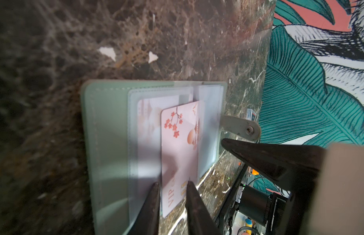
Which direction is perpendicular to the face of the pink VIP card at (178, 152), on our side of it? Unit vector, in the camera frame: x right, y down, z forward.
[0.79, 0.19, -0.59]
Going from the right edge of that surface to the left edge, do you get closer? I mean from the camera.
Yes.
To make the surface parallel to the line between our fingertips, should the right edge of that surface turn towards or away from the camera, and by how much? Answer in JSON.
{"turn": "towards", "degrees": 47}
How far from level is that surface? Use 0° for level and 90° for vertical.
0°.
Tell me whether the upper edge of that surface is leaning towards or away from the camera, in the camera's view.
Towards.
